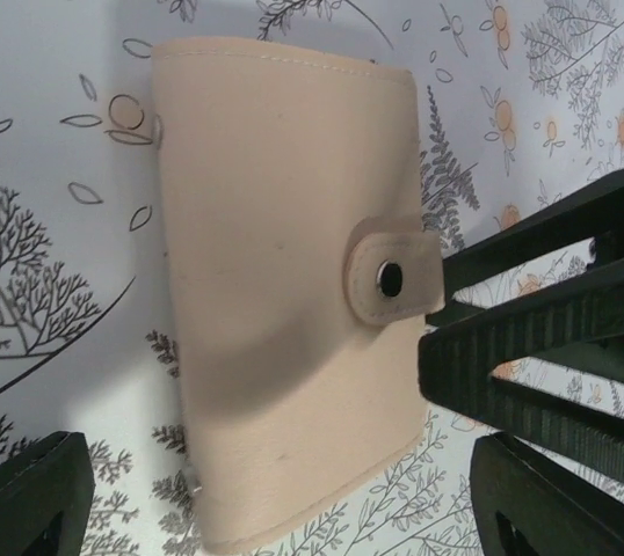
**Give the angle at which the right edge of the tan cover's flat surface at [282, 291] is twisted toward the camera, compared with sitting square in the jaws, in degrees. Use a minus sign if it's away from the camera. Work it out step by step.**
Normal (right, down, forward): [0.56, 0.07, -0.83]
Line between the fingertips: [1.00, -0.01, 0.05]
Result: -31

